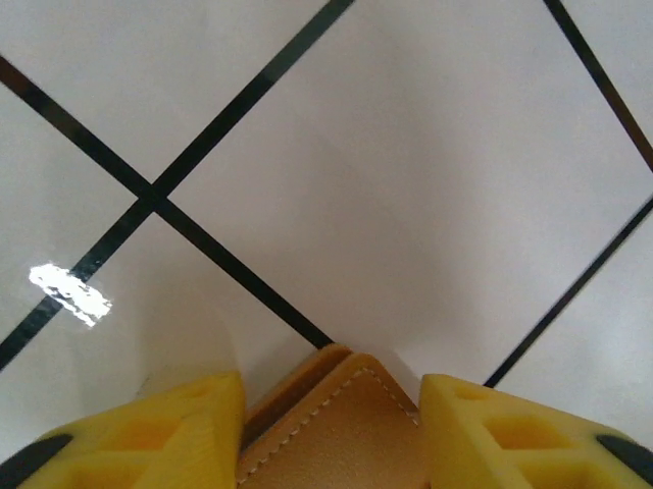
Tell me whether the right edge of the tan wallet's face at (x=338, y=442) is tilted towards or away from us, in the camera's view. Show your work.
Normal (right, down, forward): [0.28, 0.06, -0.96]
Result: Away

